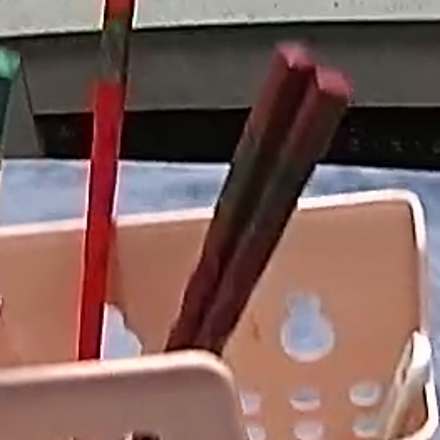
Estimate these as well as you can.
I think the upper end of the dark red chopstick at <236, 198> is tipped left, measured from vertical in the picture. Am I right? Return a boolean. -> False
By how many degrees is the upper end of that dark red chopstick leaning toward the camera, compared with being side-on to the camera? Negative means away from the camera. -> 37
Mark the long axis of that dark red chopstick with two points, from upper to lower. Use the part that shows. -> <299, 46> and <174, 351>
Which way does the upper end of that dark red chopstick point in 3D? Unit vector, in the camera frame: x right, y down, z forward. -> [0.29, -0.73, -0.61]
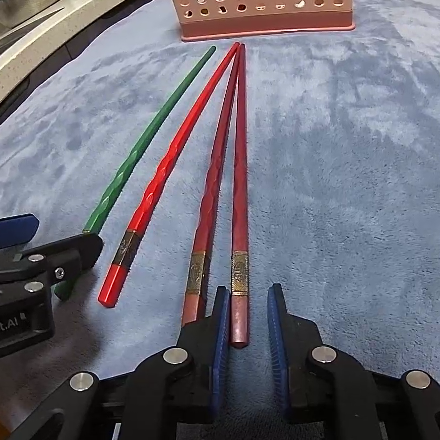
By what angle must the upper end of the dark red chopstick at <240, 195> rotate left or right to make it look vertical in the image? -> 0 degrees
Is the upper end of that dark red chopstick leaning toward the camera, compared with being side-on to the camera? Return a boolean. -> False
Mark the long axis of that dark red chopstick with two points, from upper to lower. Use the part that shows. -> <242, 44> and <240, 347>
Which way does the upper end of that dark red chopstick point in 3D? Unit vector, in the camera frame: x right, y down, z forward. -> [0.04, -0.82, 0.57]
